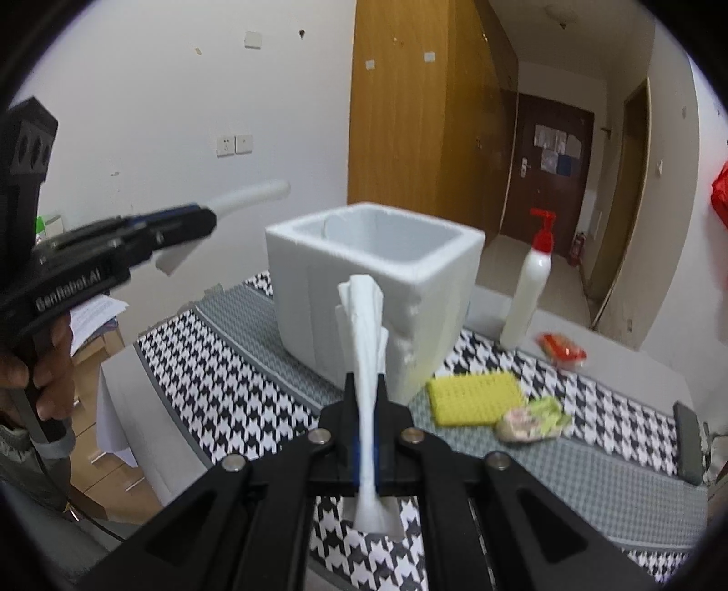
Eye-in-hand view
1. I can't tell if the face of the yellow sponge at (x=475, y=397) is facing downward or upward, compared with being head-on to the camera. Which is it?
up
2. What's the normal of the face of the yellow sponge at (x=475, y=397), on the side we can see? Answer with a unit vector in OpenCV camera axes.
x=0.04, y=-0.86, z=-0.52
